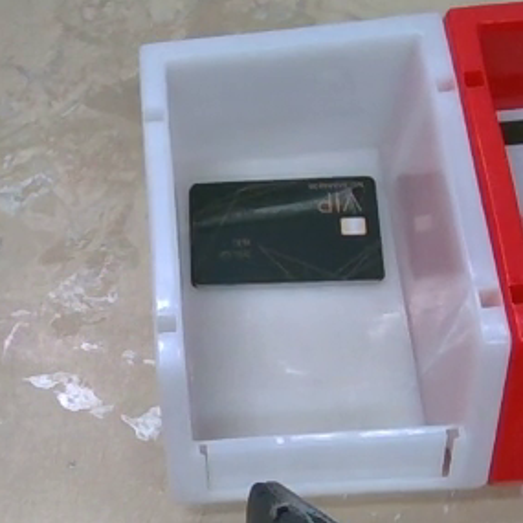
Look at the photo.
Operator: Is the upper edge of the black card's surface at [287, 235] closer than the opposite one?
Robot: no
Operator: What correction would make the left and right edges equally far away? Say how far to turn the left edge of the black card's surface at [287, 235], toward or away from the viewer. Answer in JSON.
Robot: {"turn": "away", "degrees": 5}
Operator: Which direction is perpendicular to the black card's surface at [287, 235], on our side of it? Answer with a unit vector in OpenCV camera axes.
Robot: (0.05, -0.41, -0.91)
